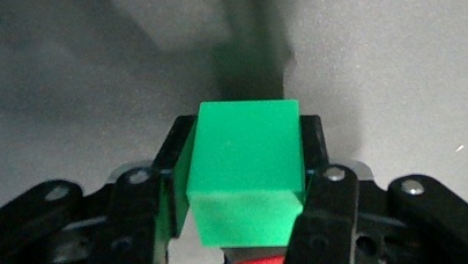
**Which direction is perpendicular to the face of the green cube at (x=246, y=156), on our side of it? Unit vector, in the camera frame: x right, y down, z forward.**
x=-0.14, y=-0.53, z=-0.84

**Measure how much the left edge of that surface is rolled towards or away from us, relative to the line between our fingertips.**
Away by 3°

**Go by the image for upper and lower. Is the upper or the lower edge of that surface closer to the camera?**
Lower

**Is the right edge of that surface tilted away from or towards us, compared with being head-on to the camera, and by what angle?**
Towards by 8°

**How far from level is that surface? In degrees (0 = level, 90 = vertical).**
90°

